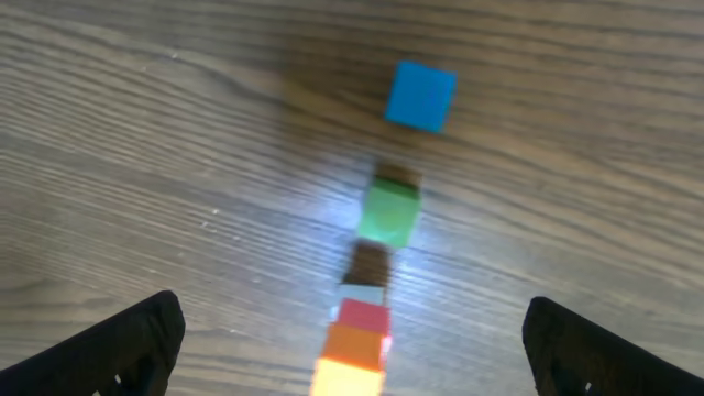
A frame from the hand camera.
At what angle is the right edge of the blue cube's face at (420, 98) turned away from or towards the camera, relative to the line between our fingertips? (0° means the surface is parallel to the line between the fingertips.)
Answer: towards the camera by 5 degrees
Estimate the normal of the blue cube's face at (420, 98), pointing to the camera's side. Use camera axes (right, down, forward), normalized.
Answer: (-0.10, 0.23, -0.97)
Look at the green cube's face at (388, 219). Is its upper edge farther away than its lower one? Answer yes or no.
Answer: no
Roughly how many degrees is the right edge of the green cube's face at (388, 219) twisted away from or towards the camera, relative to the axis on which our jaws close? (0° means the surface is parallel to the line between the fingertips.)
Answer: towards the camera by 5 degrees
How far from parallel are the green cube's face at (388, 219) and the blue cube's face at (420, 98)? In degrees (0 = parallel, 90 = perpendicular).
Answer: 1 degree
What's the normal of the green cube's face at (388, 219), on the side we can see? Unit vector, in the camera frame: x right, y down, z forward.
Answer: (-0.09, 0.22, -0.97)
